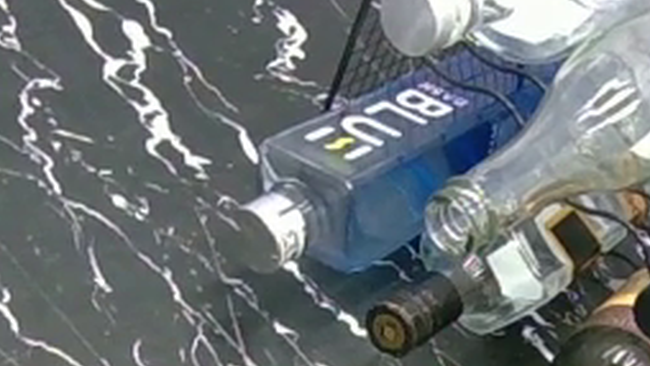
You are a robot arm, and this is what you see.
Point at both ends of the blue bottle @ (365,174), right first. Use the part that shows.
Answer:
(500,88) and (231,260)
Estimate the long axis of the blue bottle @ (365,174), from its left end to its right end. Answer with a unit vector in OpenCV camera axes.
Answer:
[0.68, -0.43, 0.59]
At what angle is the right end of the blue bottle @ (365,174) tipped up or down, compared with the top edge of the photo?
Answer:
up by 33 degrees
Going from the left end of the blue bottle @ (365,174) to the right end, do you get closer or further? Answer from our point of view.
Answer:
further
